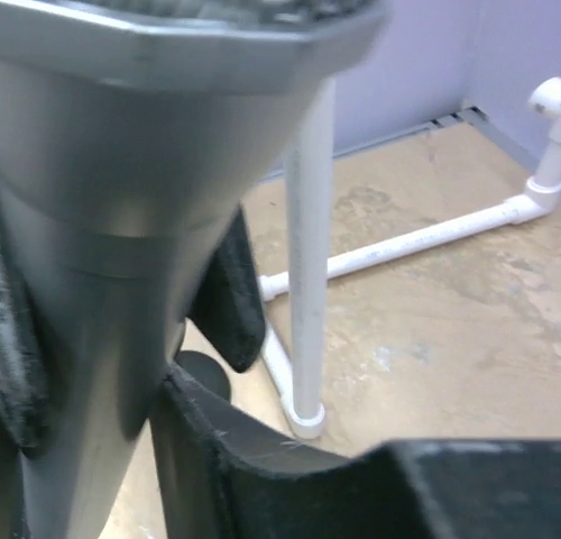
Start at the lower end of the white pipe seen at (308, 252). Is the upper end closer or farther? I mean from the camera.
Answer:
Closer.
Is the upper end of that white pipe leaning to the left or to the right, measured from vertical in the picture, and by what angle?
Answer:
To the right by 1°.
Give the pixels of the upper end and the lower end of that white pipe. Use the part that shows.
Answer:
(311, 81) and (305, 419)
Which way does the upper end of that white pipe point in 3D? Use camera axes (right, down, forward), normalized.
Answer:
(-0.03, -0.65, -0.76)
